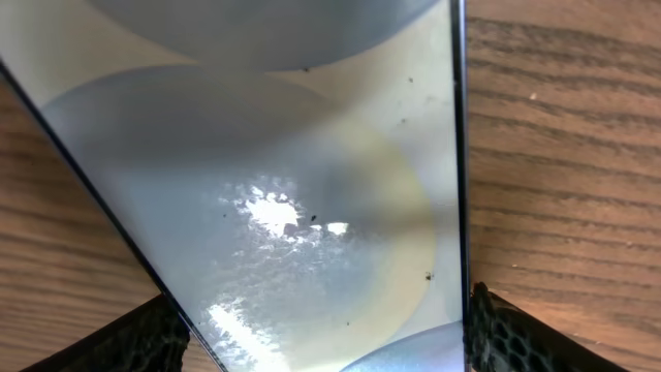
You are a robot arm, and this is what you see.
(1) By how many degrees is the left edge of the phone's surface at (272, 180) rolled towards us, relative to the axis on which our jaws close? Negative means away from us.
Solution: 3
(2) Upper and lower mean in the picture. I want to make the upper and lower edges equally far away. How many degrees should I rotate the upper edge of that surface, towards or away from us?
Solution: Turn it 27° away from us.
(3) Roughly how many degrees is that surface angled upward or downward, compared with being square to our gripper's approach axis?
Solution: 2° downward.
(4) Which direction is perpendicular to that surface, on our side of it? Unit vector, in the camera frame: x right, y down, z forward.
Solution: [0.04, 0.46, -0.89]
